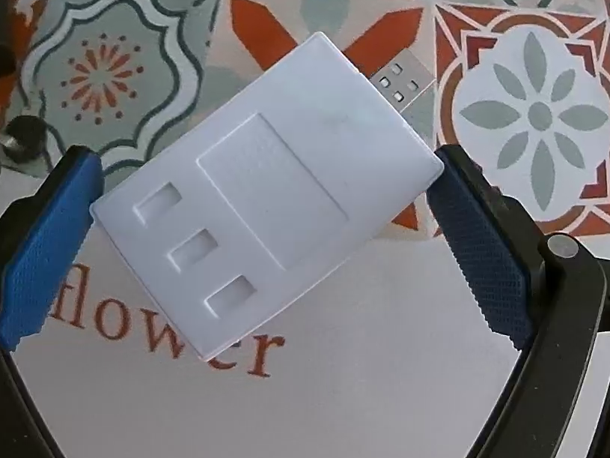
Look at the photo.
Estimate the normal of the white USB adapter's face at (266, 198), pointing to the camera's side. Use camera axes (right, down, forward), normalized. x=0.02, y=0.02, z=-1.00
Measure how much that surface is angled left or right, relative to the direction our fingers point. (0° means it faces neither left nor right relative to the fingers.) left by 5°
